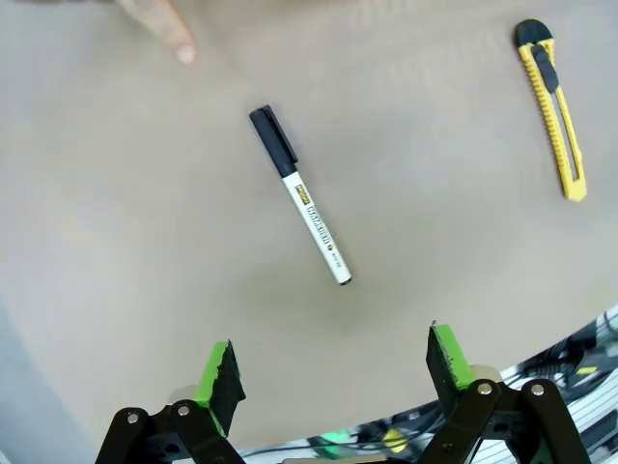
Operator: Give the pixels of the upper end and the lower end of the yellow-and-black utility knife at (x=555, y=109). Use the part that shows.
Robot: (x=523, y=21) and (x=576, y=201)
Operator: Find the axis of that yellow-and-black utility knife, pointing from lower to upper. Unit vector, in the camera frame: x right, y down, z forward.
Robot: [-0.38, -0.90, -0.21]
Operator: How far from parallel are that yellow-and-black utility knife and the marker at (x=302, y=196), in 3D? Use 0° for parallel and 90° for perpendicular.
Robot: 5°.
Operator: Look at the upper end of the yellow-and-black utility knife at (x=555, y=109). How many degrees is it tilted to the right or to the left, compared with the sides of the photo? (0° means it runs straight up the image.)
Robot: Left by 16°.
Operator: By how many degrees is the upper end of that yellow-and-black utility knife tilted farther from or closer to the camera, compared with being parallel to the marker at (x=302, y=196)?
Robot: Farther by 2°.
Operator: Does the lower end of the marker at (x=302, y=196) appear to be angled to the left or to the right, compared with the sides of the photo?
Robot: Right.
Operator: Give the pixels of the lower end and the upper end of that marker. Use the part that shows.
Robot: (x=346, y=284) and (x=257, y=109)
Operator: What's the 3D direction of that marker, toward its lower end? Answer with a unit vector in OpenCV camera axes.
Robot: [0.45, 0.87, 0.19]
